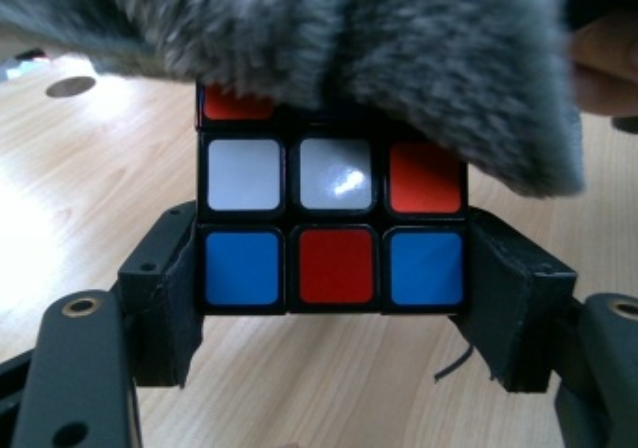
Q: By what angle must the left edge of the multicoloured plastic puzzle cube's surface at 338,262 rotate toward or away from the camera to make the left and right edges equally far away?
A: turn it away from the camera by 7 deg
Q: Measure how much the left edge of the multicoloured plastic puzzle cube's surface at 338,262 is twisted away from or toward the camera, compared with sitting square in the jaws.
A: away from the camera by 1 deg
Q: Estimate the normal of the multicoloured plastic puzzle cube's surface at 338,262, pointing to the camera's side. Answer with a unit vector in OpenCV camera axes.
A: x=0.08, y=-0.06, z=-1.00
